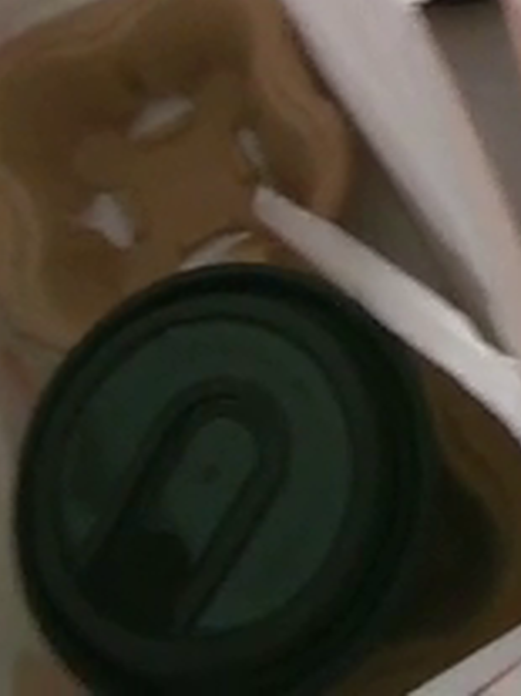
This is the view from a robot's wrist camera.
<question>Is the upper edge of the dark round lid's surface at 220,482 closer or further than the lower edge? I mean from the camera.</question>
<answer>Further</answer>
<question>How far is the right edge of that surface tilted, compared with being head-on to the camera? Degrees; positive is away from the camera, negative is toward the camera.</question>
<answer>-17</answer>
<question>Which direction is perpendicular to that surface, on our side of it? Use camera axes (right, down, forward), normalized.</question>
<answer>[-0.26, -0.23, -0.94]</answer>
